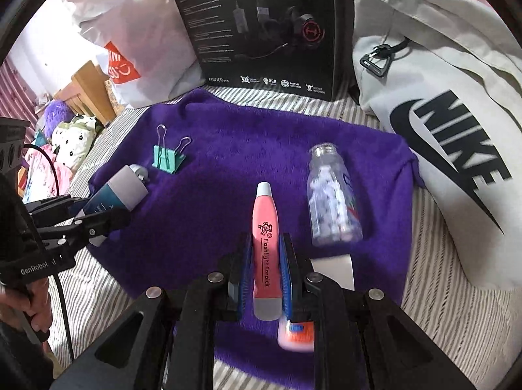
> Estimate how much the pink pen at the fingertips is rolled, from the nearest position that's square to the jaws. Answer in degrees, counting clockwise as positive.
-3
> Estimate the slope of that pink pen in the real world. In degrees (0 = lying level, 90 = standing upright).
1 degree
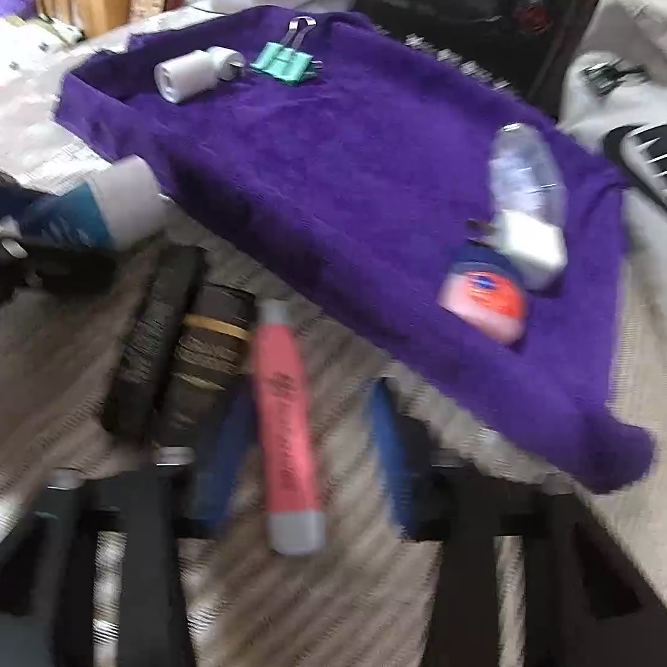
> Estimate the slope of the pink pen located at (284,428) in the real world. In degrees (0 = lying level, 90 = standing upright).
2 degrees
